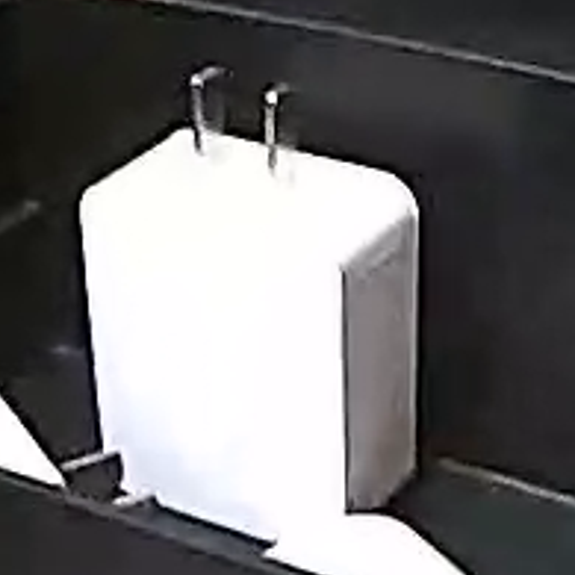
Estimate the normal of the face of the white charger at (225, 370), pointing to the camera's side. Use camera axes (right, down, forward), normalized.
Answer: (-0.51, 0.41, -0.75)
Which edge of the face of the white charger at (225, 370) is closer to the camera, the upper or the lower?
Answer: upper
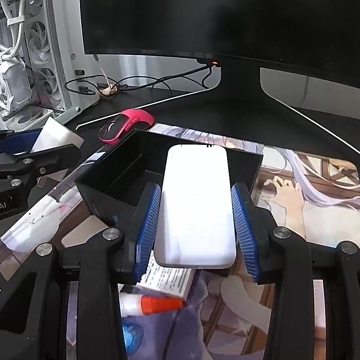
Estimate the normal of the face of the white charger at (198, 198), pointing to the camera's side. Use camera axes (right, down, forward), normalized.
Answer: (-0.01, -0.63, -0.77)
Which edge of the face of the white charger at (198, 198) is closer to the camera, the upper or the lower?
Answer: lower
